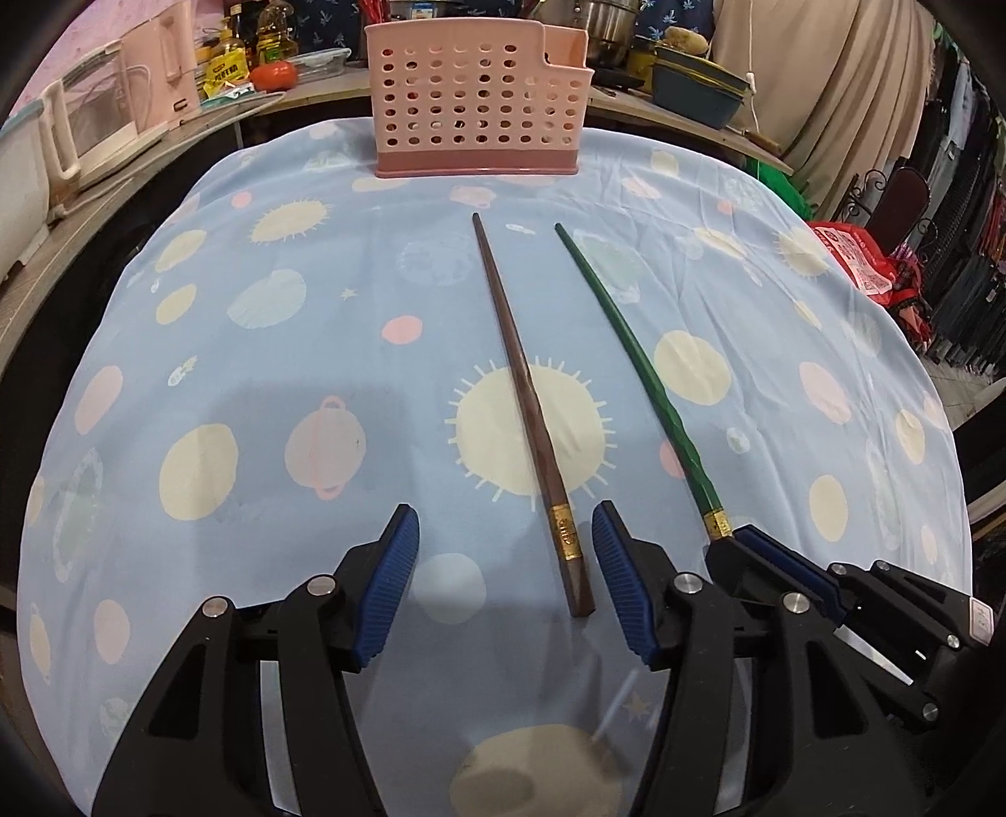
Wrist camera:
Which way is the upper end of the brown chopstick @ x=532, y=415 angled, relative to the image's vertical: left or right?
left
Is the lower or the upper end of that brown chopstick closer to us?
lower
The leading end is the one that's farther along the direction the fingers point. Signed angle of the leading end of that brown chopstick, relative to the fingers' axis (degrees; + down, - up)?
-41
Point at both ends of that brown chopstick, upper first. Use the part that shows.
x=474, y=213 and x=584, y=617
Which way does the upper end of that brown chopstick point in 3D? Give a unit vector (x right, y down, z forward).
[-0.19, -0.82, 0.53]
